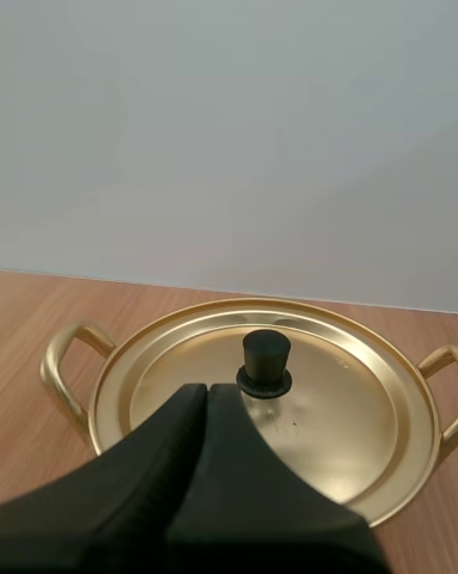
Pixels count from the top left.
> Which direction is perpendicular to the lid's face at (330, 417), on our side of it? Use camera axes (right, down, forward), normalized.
x=0.08, y=-0.88, z=-0.46
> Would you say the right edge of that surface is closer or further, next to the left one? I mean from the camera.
further
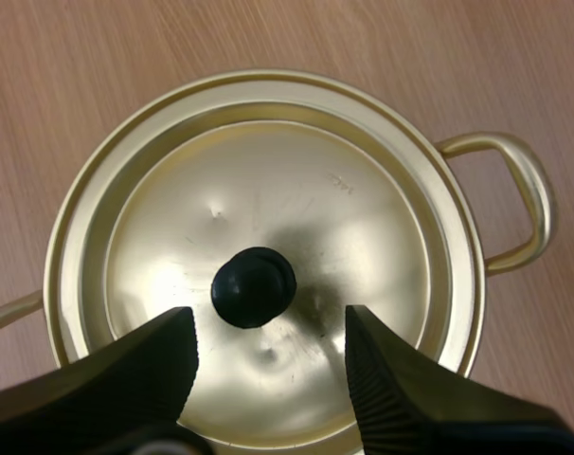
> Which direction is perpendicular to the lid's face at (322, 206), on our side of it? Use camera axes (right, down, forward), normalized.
x=-0.12, y=-0.08, z=-0.99
